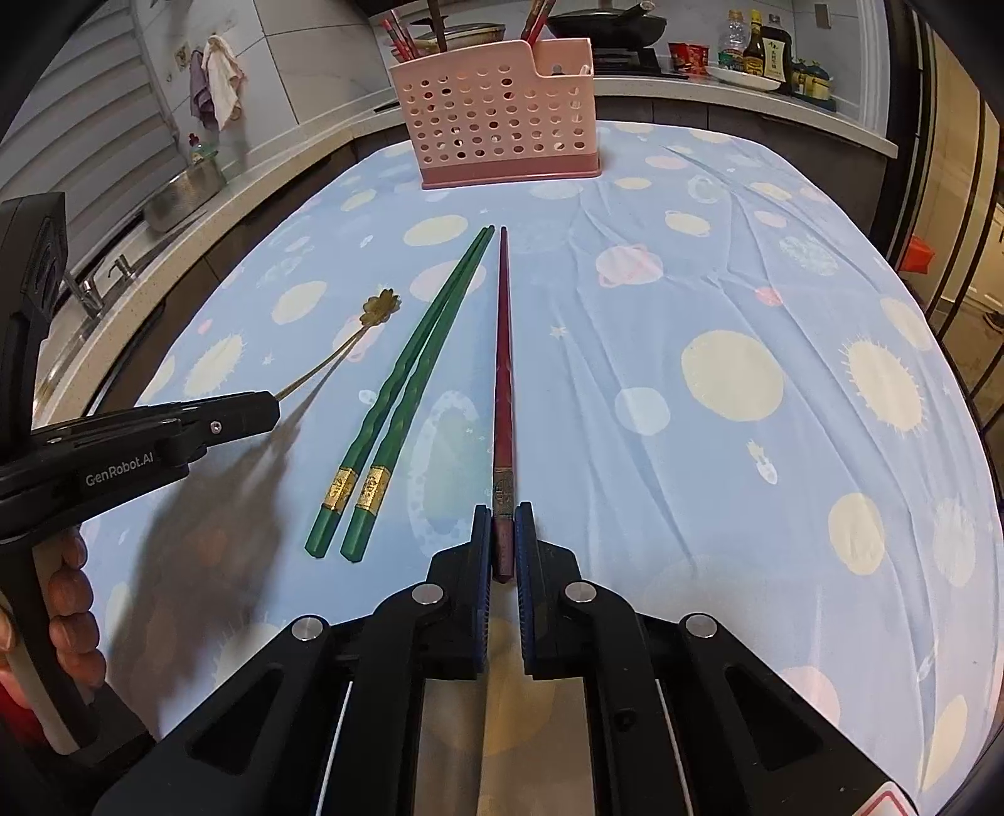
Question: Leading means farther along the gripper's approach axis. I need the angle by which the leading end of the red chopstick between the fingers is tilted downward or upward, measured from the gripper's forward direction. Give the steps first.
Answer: Ends: upper (503, 226); lower (503, 582)
Axis, lower to upper (right, down, forward): x=0.00, y=-0.78, z=0.63
Fingers: x=0.00, y=-0.22, z=0.98
Result: 38 degrees up

